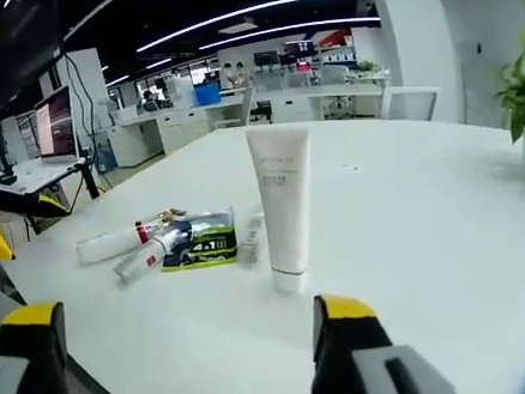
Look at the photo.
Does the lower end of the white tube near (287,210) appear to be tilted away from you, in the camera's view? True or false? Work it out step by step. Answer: Ends: lower (288,292); upper (278,127)
Axis, upper to lower (right, down, forward): (0.10, 0.92, 0.39)
Result: True
